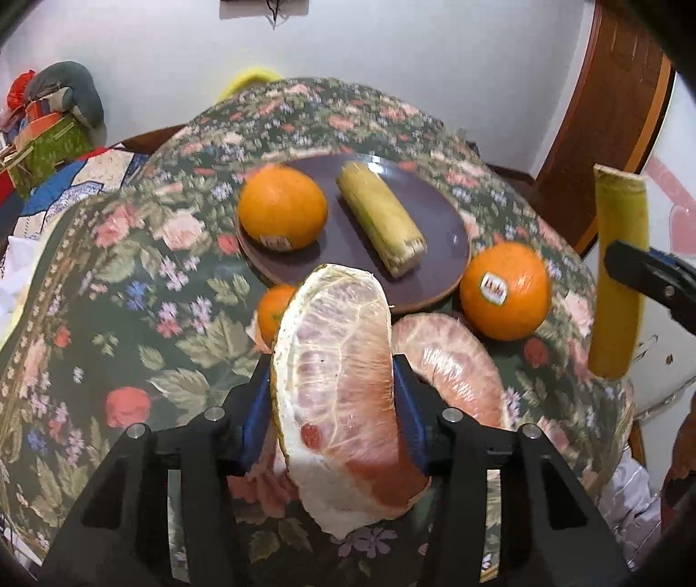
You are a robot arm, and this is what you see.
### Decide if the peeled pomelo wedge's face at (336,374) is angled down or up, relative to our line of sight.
Up.

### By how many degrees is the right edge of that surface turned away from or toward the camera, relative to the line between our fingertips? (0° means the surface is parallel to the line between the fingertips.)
Away from the camera by 11 deg.

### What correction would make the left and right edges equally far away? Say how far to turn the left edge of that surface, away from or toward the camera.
Turn it away from the camera by 12 deg.

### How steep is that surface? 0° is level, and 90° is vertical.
8 deg.

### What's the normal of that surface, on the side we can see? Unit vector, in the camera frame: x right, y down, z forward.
x=0.24, y=-0.52, z=-0.82

